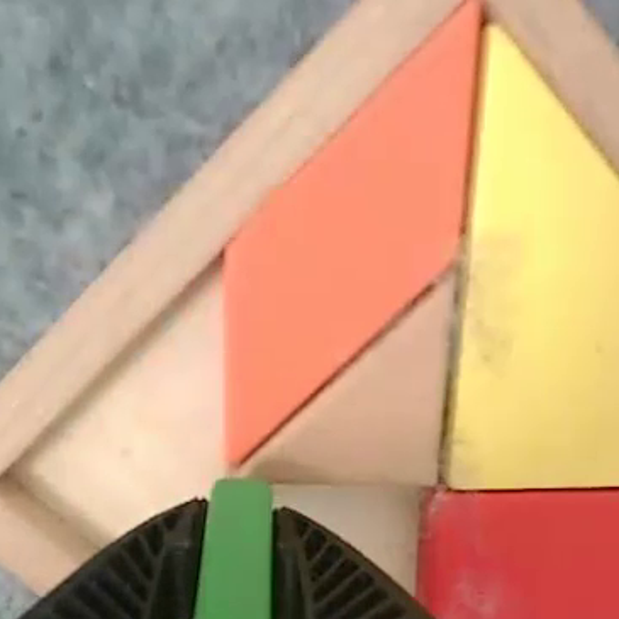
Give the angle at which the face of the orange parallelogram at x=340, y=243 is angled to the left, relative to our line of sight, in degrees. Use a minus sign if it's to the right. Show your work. Normal (right, down, forward): x=0.04, y=0.17, z=-0.98
Result: -5
